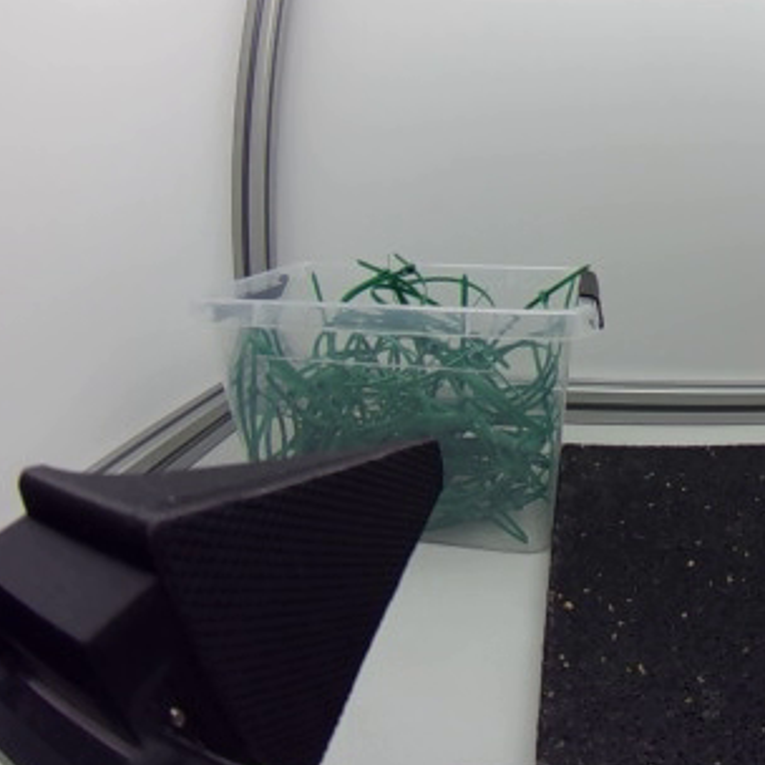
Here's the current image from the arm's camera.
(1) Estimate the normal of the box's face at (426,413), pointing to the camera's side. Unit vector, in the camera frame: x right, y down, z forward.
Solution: [-0.34, 0.42, -0.84]
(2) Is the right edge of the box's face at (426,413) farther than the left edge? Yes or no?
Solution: No.
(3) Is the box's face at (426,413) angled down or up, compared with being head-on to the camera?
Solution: Down.
